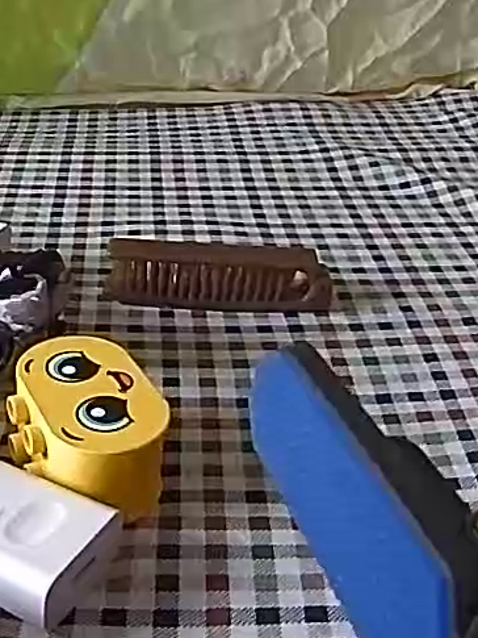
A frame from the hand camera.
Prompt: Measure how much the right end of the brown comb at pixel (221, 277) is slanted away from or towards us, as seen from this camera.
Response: 5° away

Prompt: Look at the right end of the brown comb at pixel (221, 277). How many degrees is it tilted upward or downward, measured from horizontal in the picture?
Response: 2° down

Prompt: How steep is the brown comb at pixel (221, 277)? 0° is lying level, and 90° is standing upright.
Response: 1°

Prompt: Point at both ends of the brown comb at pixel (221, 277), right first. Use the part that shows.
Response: (334, 280) and (107, 271)

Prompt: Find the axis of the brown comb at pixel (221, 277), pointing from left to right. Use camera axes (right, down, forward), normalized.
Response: (0.99, 0.06, 0.11)

